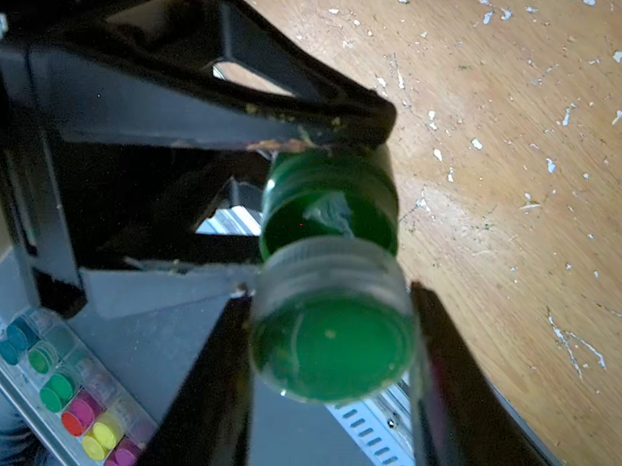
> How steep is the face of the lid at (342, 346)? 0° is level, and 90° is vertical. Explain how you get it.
Normal (right, down, forward): (-0.03, 0.58, -0.82)
Up: (-0.34, 0.54, -0.77)
Result: 18 degrees
